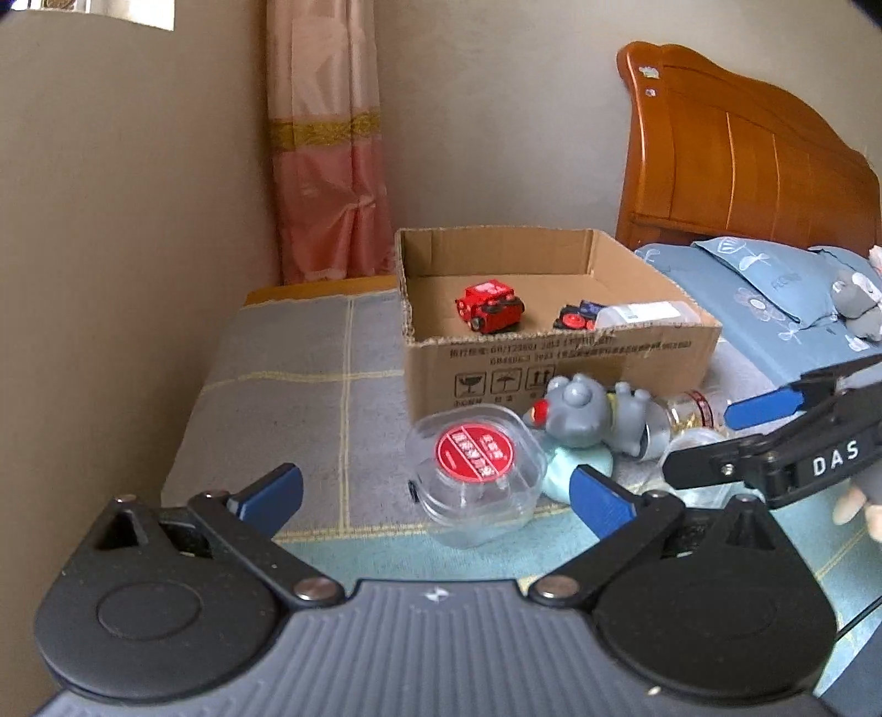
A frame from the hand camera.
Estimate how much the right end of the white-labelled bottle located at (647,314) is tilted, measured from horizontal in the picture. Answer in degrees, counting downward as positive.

-4

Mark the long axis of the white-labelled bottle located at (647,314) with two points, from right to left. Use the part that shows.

(700,311) and (593,317)

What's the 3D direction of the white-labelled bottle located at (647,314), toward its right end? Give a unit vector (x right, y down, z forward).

(0.99, -0.10, 0.05)

